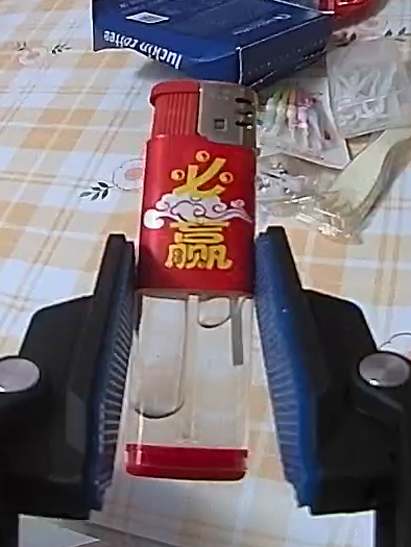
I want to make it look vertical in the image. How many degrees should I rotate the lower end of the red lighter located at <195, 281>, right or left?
turn it 2° right
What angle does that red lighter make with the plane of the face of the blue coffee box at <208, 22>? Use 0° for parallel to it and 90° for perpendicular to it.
36°
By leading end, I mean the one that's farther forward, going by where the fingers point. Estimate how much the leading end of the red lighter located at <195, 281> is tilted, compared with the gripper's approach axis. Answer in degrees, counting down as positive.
-46
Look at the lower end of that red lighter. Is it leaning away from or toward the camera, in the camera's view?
toward
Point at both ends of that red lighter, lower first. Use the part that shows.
<188, 479> and <201, 81>
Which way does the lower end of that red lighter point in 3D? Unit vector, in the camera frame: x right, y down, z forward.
[-0.03, 0.97, -0.24]
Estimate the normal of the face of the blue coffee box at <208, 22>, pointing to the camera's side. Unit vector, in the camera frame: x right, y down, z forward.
[0.00, -0.76, -0.65]
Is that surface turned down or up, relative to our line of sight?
up
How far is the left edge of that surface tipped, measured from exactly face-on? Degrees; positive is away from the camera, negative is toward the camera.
0
